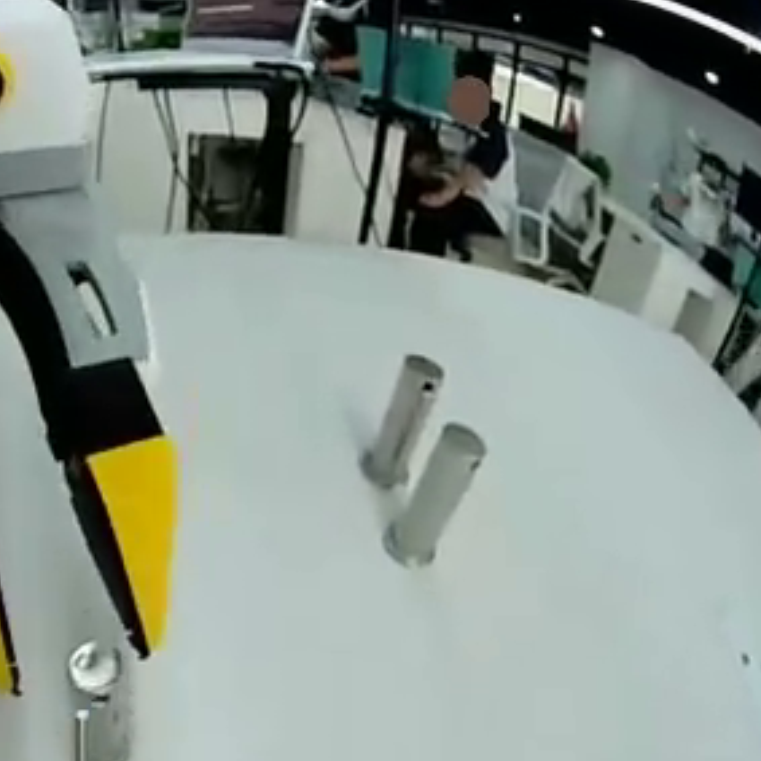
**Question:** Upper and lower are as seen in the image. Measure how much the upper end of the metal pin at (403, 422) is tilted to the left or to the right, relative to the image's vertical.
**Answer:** right by 22°

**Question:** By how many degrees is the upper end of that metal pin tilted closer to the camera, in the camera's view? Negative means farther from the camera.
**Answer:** 30

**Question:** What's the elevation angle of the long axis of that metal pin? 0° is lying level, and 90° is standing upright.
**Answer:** 88°

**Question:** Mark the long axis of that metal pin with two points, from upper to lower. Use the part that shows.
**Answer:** (427, 359) and (377, 484)

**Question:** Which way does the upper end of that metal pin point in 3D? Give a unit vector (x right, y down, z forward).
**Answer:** [0.32, -0.83, -0.45]

